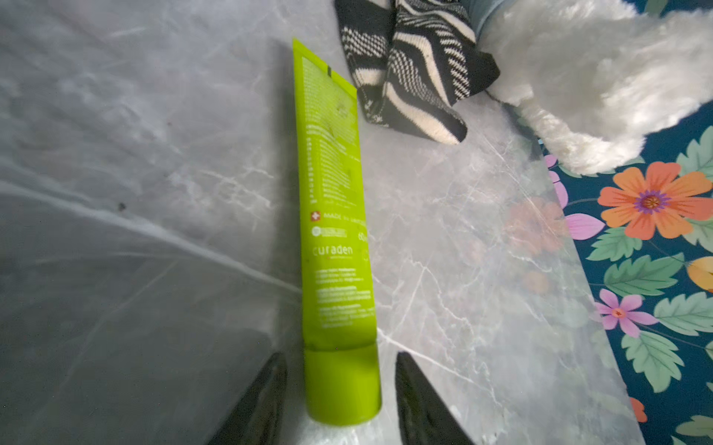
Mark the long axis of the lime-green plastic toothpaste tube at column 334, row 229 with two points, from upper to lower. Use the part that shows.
column 323, row 39 and column 345, row 425
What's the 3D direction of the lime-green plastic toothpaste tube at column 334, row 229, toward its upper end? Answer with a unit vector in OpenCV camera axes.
x=-0.08, y=-0.95, z=0.30
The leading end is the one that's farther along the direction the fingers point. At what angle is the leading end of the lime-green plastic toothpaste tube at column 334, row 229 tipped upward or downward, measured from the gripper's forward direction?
45 degrees up.
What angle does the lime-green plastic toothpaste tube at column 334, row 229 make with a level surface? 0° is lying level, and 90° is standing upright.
4 degrees.
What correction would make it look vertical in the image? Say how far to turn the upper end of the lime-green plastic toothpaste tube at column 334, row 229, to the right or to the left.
Turn it 3 degrees right.
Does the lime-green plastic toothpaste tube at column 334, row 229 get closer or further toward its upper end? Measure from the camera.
Further.
